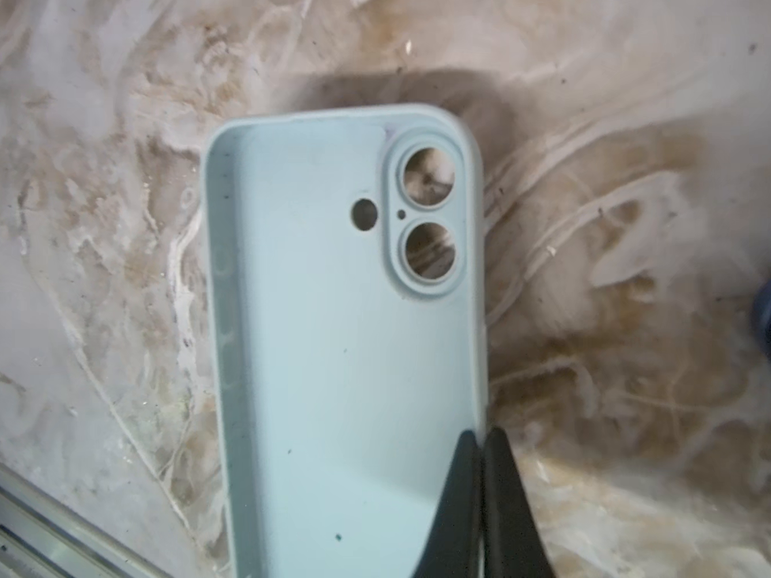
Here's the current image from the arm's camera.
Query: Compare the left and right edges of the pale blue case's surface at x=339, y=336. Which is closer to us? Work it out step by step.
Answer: Normal (right, down, forward): x=-0.49, y=0.23, z=-0.84
Result: Right
